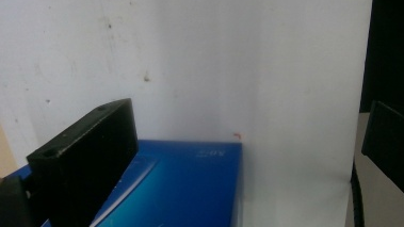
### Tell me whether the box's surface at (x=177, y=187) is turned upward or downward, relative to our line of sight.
upward

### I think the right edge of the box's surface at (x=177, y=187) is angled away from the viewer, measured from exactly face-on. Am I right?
no

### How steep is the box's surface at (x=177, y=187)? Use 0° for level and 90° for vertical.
89°

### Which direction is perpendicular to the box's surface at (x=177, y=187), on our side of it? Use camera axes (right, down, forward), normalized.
[-0.07, -0.93, -0.37]

